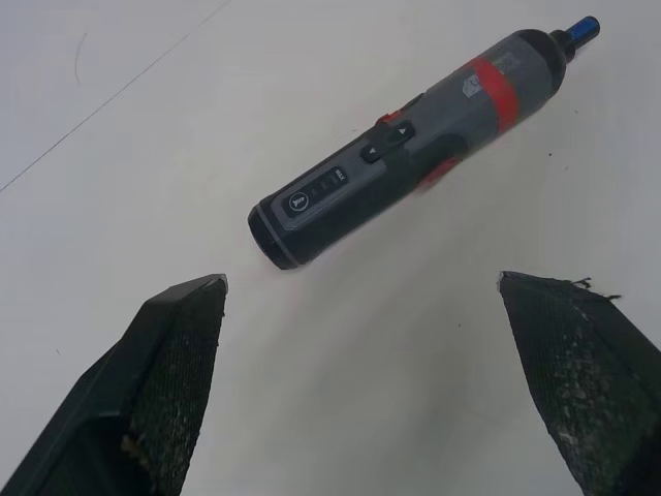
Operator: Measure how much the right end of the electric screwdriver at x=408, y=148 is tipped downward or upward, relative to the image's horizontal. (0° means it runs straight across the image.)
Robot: 34° up
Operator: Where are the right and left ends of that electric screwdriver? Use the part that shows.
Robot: x=597, y=21 and x=261, y=248
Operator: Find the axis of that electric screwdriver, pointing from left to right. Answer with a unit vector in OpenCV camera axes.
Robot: [0.83, -0.56, -0.02]
